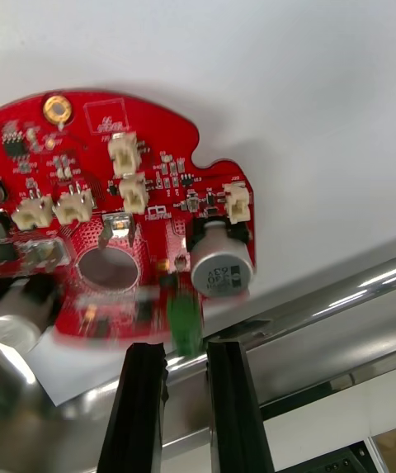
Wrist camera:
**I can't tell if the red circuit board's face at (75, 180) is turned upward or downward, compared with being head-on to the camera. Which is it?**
Downward.

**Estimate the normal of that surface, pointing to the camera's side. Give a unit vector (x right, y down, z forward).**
(0.20, 0.62, -0.76)

